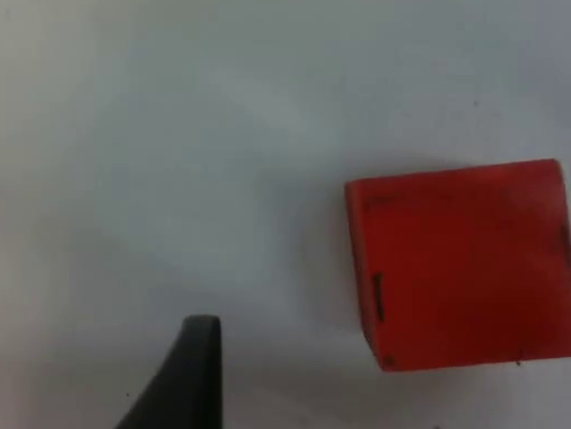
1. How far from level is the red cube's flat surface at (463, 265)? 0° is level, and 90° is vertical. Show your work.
Normal (right, down, forward): [-0.04, 0.01, -1.00]
Up: [-0.02, 0.00, -1.00]
Result: 1°
